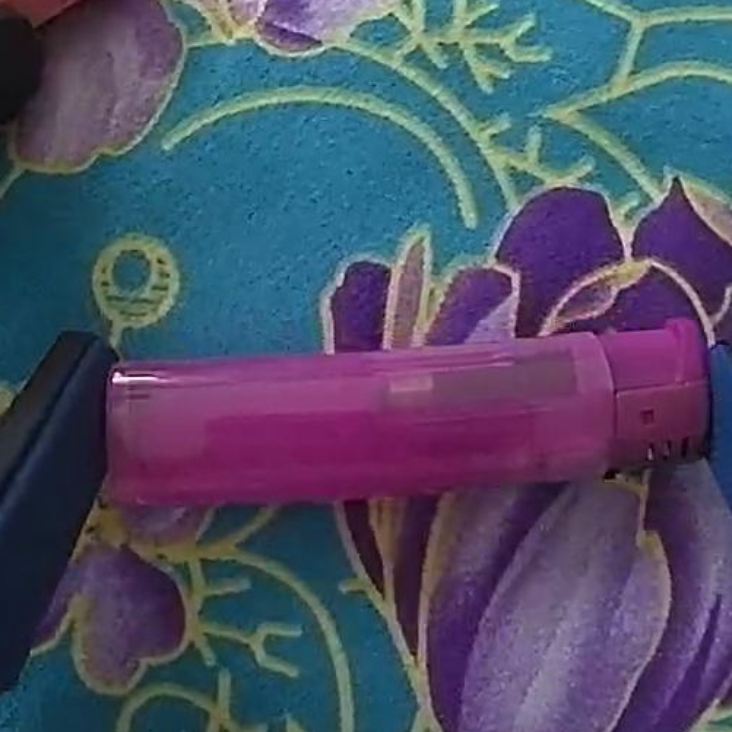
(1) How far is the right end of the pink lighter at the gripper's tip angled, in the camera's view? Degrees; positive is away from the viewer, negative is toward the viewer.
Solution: 3
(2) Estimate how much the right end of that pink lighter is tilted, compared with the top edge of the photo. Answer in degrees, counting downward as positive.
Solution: -5
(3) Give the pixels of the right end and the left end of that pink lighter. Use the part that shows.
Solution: (x=710, y=386) and (x=104, y=438)
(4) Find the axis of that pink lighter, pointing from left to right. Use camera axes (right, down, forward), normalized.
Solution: x=1.00, y=-0.08, z=0.01
